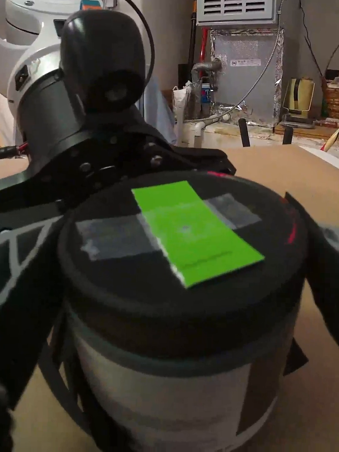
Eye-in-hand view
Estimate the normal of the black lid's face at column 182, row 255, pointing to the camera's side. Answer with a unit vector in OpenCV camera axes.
x=-0.03, y=-0.76, z=-0.65
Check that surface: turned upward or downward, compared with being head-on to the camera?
upward
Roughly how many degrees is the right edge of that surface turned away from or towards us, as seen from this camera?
1 degree towards us
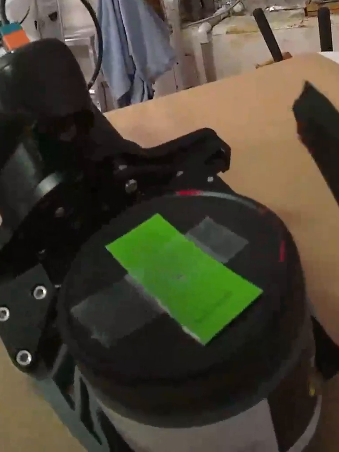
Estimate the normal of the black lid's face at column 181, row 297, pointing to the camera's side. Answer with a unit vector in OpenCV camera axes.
x=-0.25, y=-0.72, z=-0.65
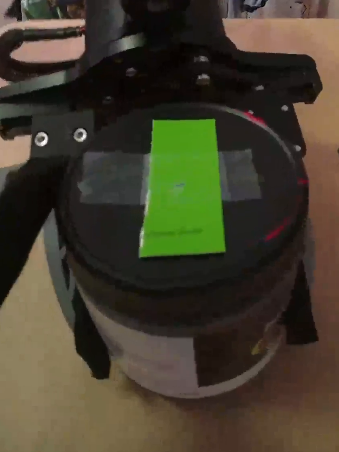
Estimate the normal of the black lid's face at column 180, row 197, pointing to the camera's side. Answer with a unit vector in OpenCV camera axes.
x=-0.08, y=-0.49, z=-0.87
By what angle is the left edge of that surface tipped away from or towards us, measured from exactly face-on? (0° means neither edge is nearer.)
4 degrees away from us
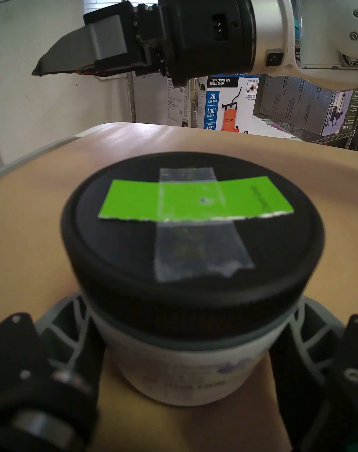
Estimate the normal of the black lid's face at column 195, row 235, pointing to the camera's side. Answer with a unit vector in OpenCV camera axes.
x=0.00, y=-0.73, z=-0.68
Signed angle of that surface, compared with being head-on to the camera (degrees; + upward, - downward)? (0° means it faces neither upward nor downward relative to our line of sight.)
45
